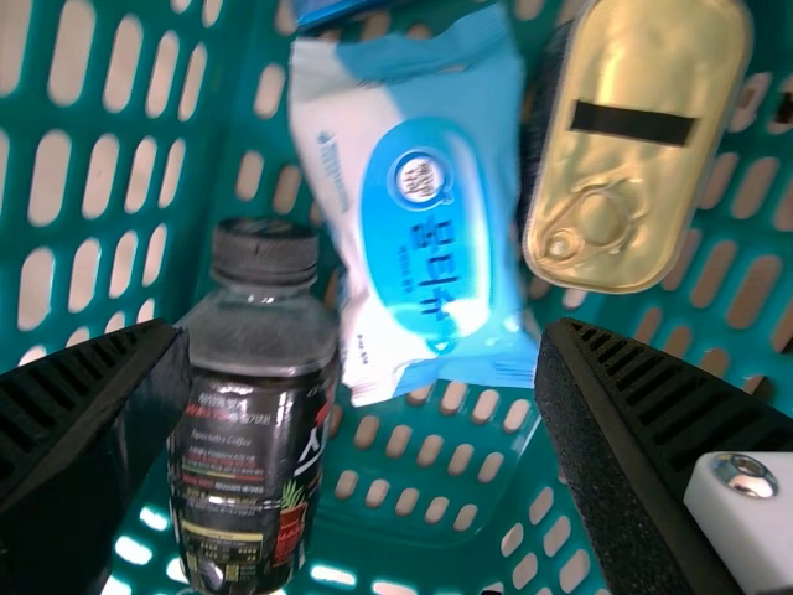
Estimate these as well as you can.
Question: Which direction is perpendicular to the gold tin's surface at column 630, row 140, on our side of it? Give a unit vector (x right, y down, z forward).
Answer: [-0.03, 0.33, -0.94]

